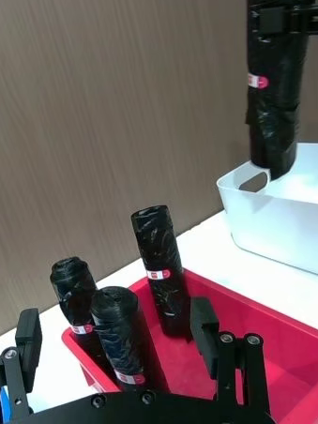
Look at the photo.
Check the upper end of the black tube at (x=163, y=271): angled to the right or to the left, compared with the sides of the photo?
to the left
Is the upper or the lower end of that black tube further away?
the lower end
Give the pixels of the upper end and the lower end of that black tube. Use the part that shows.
(x=150, y=207) and (x=178, y=340)
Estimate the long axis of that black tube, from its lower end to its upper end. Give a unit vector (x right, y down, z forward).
[-0.19, -0.94, -0.29]
